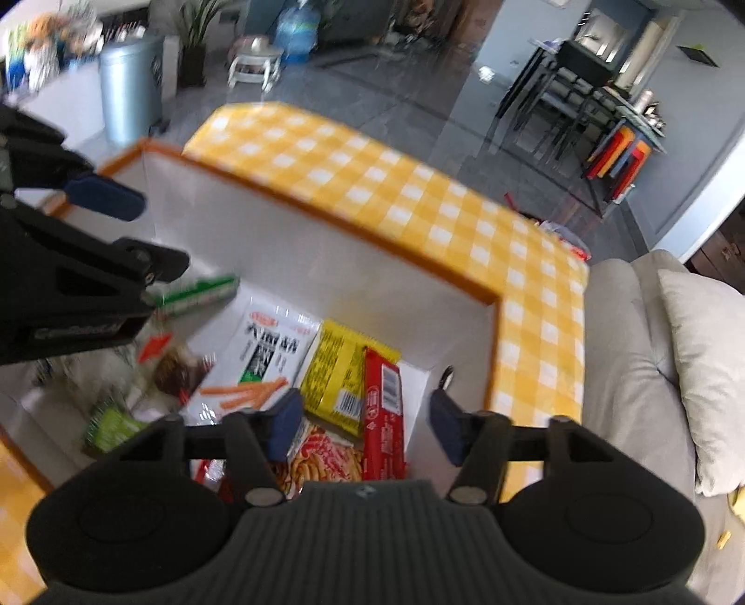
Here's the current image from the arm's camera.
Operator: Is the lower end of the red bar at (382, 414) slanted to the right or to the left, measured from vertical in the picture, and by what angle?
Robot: 0 degrees
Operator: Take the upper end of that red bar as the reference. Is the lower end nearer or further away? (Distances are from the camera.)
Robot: nearer
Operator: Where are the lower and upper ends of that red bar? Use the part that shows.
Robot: (383, 480) and (382, 348)
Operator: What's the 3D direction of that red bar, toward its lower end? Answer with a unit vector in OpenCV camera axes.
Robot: [-0.01, 0.70, -0.72]
